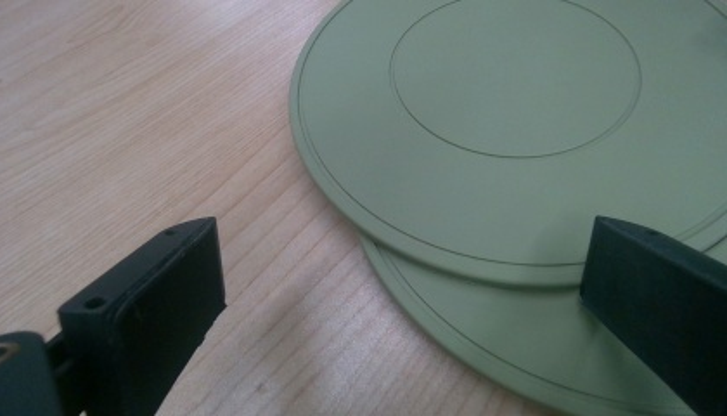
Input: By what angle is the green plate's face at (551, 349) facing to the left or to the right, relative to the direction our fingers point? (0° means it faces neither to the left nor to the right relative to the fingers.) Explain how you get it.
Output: Normal (right, down, forward): x=-0.08, y=-0.43, z=-0.90
Fingers: x=-0.01, y=-0.30, z=0.95
Result: To the left by 7 deg.
